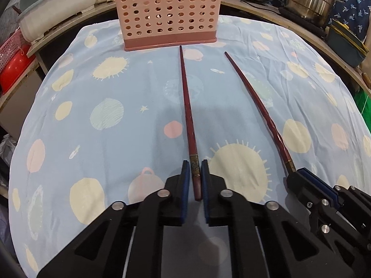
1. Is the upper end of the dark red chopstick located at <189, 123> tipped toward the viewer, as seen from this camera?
nope
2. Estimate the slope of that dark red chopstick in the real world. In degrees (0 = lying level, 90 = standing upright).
1 deg
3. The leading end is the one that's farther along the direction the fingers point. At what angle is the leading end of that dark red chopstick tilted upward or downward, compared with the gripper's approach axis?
41 deg upward
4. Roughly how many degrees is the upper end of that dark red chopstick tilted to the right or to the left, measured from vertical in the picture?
7 deg to the left
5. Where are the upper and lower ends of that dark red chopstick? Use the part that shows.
<180, 45> and <199, 200>
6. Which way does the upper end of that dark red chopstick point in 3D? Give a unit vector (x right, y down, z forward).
x=-0.09, y=-0.88, z=0.48
